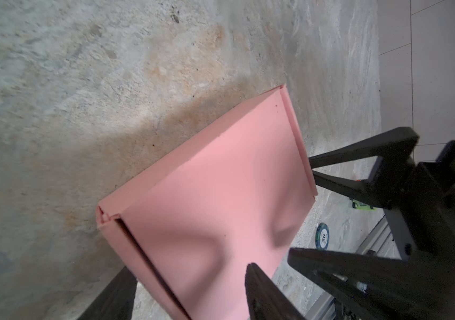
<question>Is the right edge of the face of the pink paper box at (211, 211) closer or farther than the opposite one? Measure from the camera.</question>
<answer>farther</answer>
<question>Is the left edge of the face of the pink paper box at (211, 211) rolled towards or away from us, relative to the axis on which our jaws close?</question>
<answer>towards us</answer>
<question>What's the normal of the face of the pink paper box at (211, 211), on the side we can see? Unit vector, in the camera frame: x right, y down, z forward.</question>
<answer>[0.69, -0.08, -0.72]</answer>
